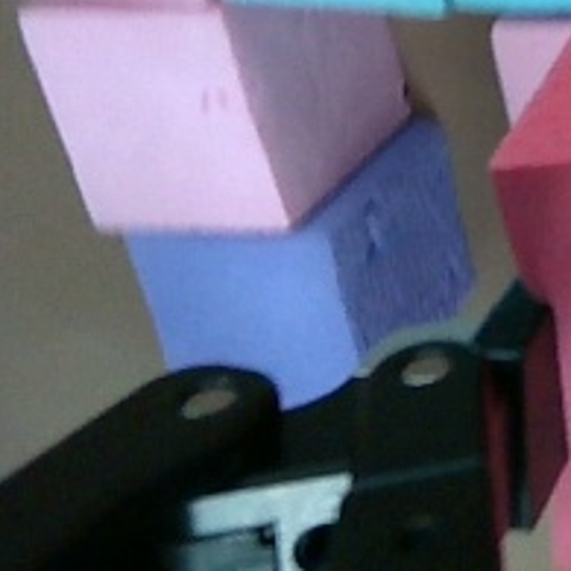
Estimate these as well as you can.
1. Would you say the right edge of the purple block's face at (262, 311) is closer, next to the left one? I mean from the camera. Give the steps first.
Normal (right, down, forward): x=-0.53, y=0.57, z=-0.63
Result: yes
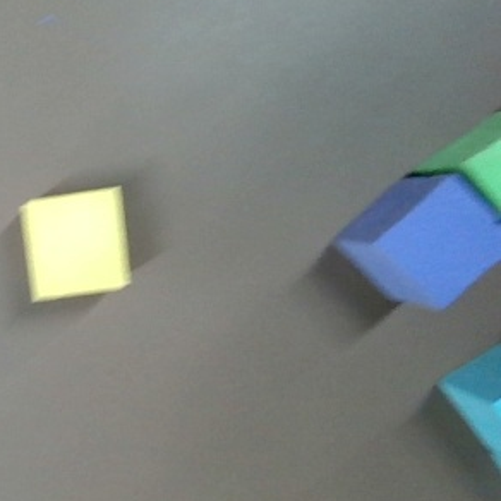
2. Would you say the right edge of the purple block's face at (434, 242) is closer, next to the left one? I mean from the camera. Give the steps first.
Normal (right, down, forward): x=0.24, y=0.06, z=-0.97
Result: no
